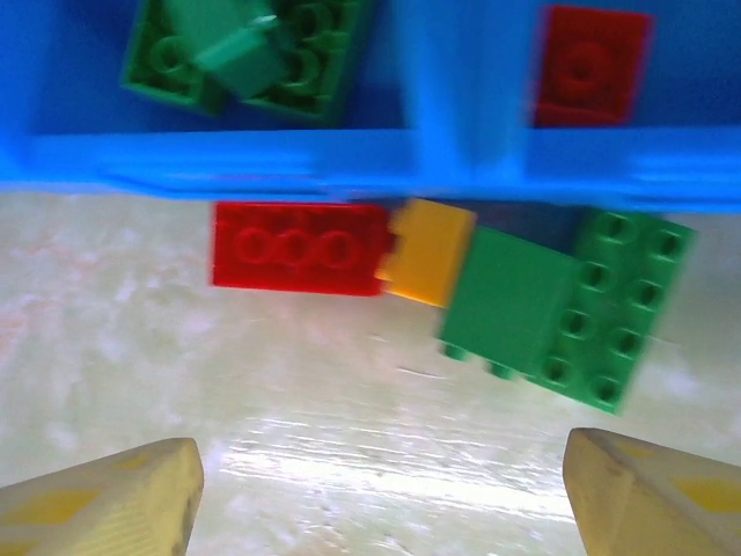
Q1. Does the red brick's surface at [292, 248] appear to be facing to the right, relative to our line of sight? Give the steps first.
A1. Normal (right, down, forward): (-0.20, 0.02, -0.98)
Result: Nope

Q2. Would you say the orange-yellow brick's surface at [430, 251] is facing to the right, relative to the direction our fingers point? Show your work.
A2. Normal (right, down, forward): (-0.23, 0.02, -0.97)
Fingers: (0.01, -0.42, 0.91)
Result: Nope

